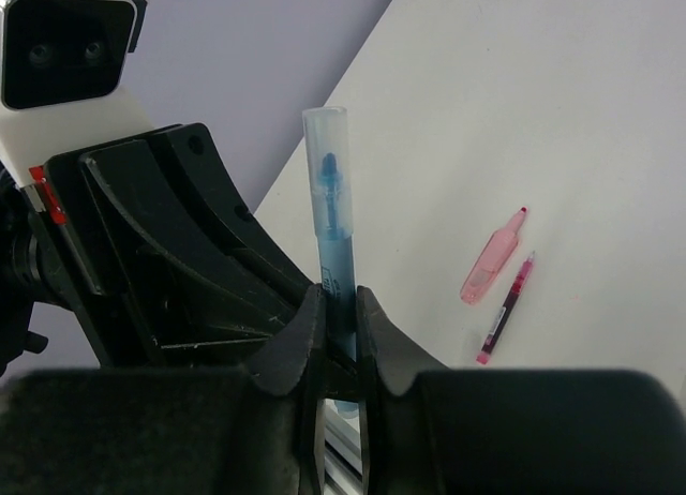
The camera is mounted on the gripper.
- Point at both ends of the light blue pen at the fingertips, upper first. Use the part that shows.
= x=324, y=107 and x=345, y=360
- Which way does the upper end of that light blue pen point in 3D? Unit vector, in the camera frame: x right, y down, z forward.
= (-0.07, -0.92, -0.38)
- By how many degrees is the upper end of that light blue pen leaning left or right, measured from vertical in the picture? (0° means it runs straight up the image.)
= Left by 5 degrees
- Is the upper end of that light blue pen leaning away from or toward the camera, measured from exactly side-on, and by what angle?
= Toward the camera by 22 degrees
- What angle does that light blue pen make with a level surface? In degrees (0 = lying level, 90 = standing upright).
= 45 degrees
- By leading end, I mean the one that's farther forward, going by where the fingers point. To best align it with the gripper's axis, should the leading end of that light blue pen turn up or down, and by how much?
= Turn it down by 62 degrees
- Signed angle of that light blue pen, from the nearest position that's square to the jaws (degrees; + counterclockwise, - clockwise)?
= 4
